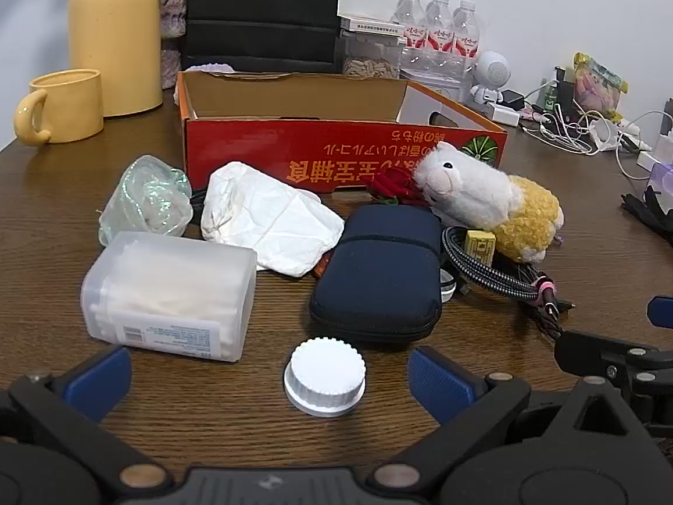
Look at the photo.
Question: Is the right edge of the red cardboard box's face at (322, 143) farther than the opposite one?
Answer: Yes

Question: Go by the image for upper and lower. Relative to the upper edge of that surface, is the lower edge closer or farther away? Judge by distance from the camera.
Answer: Farther away

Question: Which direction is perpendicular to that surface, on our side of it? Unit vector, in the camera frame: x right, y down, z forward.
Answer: x=0.32, y=0.59, z=-0.75

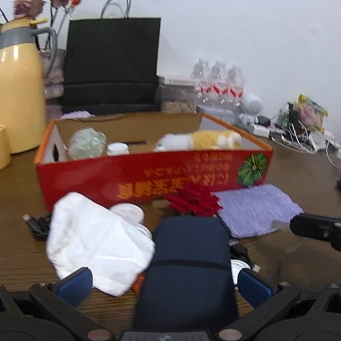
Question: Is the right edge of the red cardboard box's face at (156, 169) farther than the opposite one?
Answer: Yes

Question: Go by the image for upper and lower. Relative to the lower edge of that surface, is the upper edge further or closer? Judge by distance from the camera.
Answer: Closer

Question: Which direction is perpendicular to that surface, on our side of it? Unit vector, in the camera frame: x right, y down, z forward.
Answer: x=0.38, y=0.46, z=-0.80

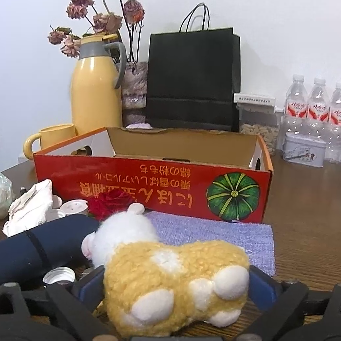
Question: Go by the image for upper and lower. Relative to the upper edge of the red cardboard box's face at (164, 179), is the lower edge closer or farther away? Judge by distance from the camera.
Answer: Farther away

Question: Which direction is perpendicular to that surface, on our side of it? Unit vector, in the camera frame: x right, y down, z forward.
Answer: x=-0.28, y=0.34, z=-0.90

